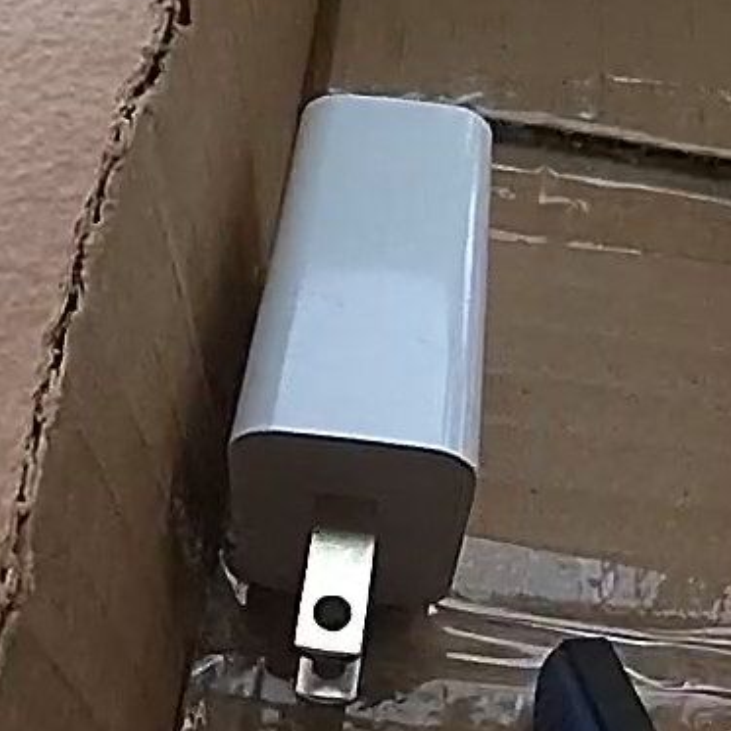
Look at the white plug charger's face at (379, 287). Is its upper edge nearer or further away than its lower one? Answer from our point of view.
Further away.
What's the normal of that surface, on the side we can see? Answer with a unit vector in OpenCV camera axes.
(0.08, -0.58, -0.81)
